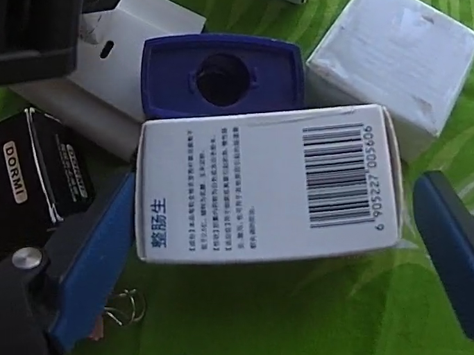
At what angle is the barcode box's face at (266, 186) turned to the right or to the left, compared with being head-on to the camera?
to the left by 5°
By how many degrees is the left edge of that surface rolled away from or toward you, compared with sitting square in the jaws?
away from me by 4°
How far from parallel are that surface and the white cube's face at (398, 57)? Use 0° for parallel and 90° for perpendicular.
1°
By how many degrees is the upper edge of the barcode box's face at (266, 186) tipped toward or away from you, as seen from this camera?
away from me by 8°
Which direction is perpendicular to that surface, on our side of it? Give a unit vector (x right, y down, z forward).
[-0.16, -0.15, -0.98]
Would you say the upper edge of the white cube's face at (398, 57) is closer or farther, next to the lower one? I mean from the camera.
farther
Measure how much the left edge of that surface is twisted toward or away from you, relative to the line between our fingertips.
away from me by 2°
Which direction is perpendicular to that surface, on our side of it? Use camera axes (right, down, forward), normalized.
[-0.13, -0.14, -0.98]
